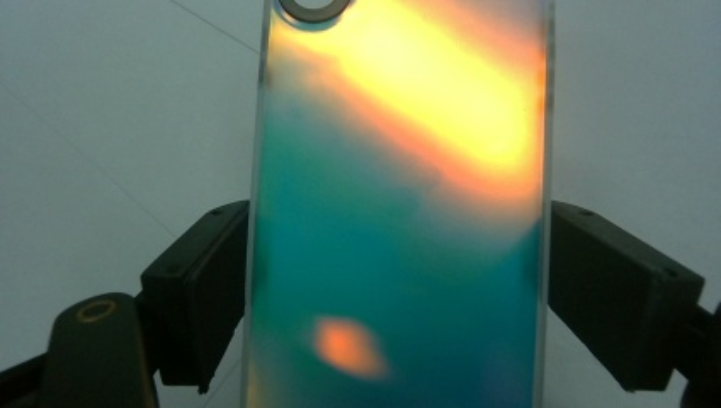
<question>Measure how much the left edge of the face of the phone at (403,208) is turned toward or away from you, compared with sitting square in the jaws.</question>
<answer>away from me by 2°</answer>
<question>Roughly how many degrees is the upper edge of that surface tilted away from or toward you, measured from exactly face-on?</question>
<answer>away from me by 3°</answer>
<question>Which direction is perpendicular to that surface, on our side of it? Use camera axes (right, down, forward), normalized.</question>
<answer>x=-0.03, y=-0.06, z=-1.00</answer>
